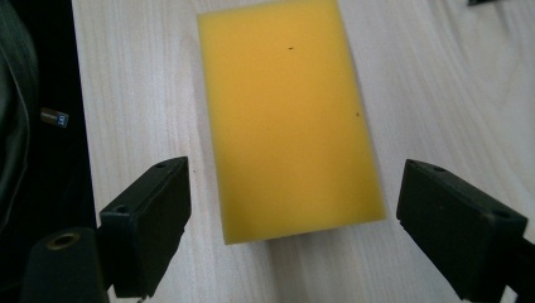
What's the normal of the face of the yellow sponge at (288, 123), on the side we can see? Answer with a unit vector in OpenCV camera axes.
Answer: x=-0.04, y=-0.14, z=-0.99
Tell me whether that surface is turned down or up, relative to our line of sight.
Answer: up
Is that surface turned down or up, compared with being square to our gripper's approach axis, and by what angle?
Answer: 26° up
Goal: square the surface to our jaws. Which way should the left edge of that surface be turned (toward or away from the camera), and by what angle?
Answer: turn it 3° toward the camera
